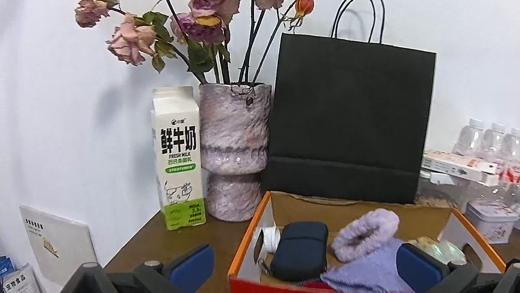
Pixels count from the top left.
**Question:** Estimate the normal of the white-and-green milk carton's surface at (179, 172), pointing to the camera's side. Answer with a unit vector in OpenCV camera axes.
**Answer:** (0.45, 0.21, -0.87)

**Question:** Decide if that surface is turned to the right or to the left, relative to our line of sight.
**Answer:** Right

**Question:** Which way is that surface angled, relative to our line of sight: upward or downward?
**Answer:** Down

